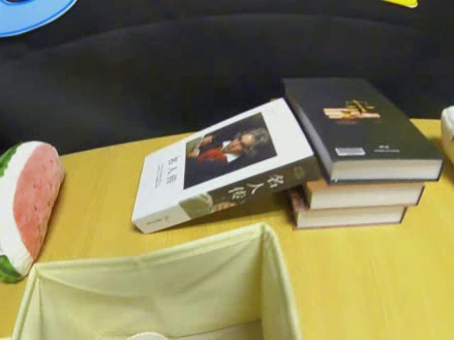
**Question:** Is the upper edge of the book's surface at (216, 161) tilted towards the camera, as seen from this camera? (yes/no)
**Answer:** no

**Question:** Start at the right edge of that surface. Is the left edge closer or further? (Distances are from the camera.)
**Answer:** further

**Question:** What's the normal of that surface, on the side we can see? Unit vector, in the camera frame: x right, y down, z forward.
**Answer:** x=-0.45, y=-0.69, z=-0.57

